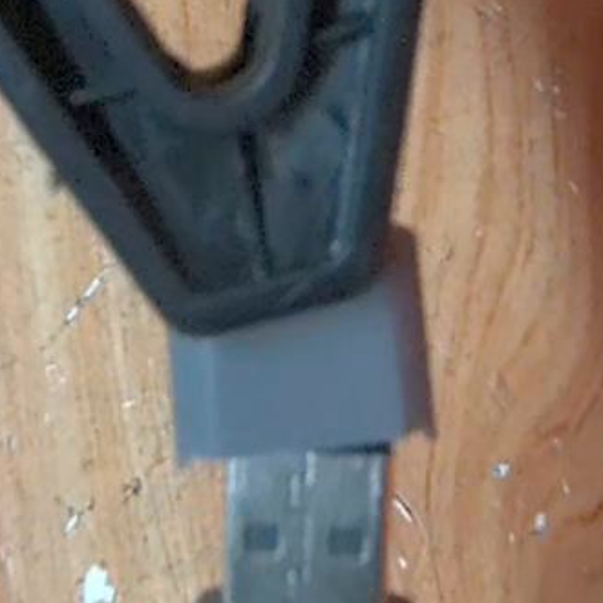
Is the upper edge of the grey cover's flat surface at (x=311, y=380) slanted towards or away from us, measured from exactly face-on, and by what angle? towards us by 14°
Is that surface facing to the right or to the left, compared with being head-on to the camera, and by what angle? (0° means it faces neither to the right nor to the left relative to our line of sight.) to the right by 2°
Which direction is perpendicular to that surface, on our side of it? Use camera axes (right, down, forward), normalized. (0.03, 0.19, -0.98)
